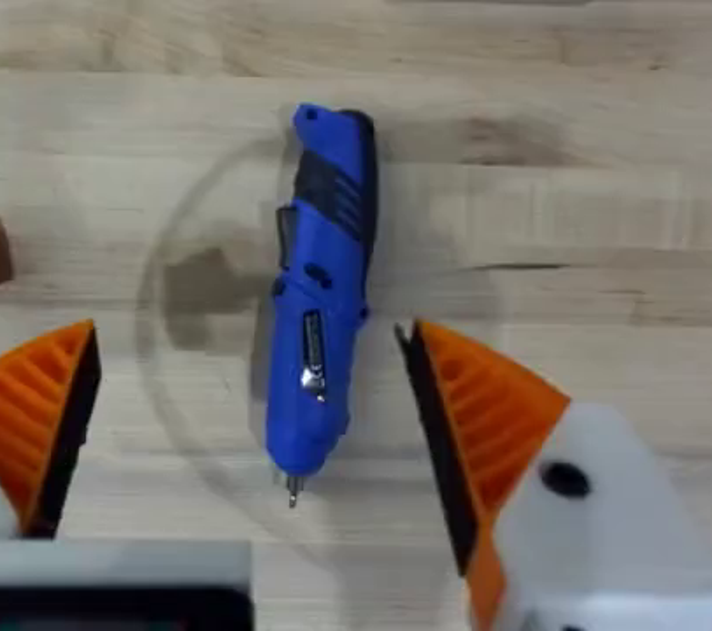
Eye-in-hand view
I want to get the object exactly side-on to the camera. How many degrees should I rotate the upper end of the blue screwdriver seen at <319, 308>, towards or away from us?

turn it away from us by 4 degrees

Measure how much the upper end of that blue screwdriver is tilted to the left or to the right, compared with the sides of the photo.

right by 7 degrees

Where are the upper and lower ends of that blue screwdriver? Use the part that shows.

<344, 107> and <293, 507>

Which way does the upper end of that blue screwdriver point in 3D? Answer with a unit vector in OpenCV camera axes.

x=0.13, y=-0.99, z=-0.08

